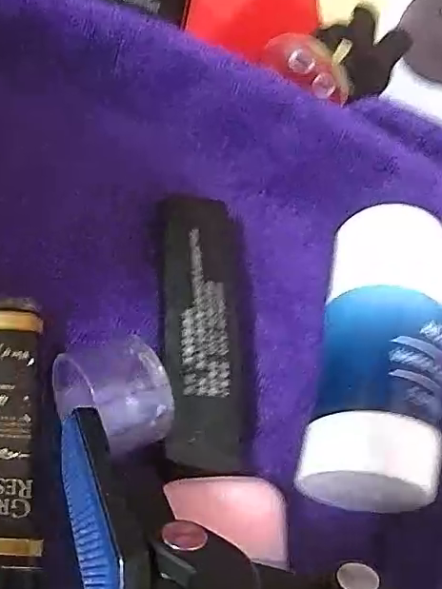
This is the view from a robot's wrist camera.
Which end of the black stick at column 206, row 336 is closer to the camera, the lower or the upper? The lower end.
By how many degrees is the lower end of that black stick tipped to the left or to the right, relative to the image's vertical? 5 deg to the right.
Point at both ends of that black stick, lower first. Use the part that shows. column 215, row 477 and column 189, row 196
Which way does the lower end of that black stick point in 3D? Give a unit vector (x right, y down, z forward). x=0.12, y=0.89, z=-0.45
